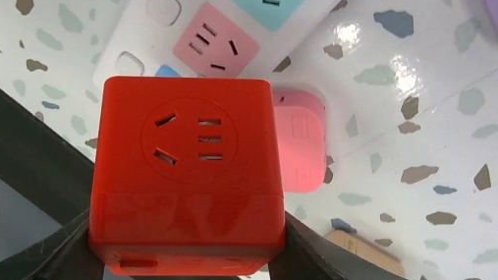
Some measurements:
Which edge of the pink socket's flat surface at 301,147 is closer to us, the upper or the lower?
upper

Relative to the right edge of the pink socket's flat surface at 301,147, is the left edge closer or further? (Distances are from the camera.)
further

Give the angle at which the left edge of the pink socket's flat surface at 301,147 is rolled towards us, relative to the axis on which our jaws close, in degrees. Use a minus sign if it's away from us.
-20

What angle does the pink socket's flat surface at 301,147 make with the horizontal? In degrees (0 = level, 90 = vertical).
1 deg

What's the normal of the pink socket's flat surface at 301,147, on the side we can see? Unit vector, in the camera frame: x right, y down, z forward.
(-0.23, 0.57, -0.79)

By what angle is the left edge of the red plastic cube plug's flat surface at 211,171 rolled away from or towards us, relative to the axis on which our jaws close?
towards by 3 deg

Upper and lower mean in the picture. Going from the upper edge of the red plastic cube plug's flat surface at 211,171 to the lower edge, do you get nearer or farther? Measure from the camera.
nearer

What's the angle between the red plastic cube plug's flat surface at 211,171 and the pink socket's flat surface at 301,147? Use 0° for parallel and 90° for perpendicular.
69 deg

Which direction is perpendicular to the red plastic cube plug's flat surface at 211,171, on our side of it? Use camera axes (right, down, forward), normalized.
(0.18, -0.48, -0.86)

